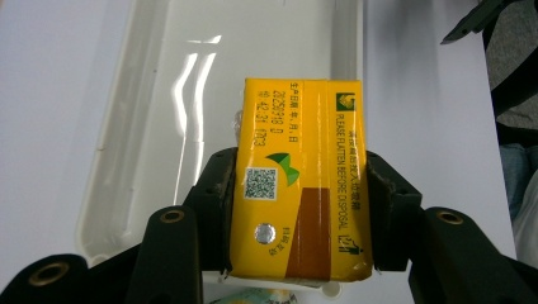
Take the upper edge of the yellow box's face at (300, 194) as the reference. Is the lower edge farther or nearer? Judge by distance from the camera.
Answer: Nearer
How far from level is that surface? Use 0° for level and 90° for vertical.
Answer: 6 degrees
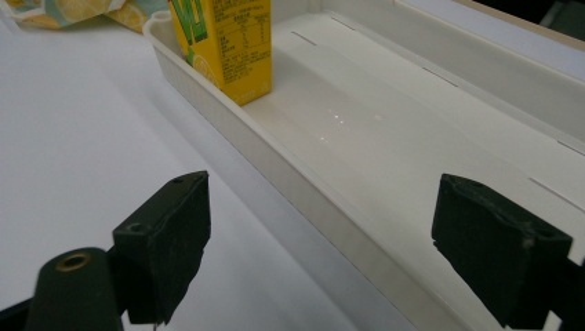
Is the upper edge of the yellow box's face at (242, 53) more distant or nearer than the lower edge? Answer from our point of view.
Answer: Nearer
